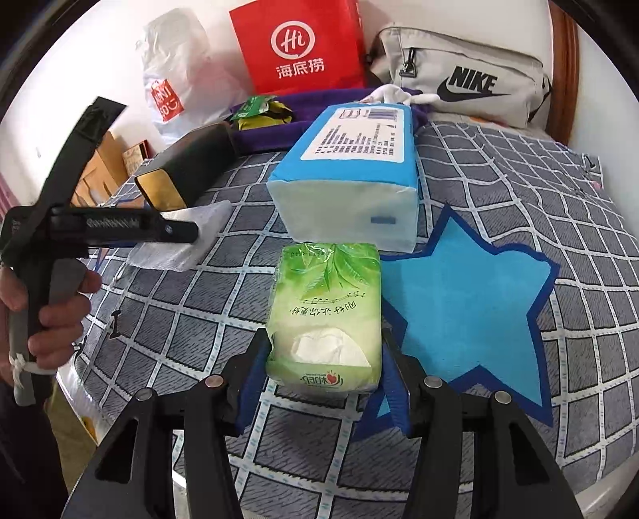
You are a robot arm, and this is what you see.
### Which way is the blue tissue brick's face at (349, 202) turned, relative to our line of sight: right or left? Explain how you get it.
Normal (right, down, forward): x=-0.27, y=0.76, z=-0.60
Result: left

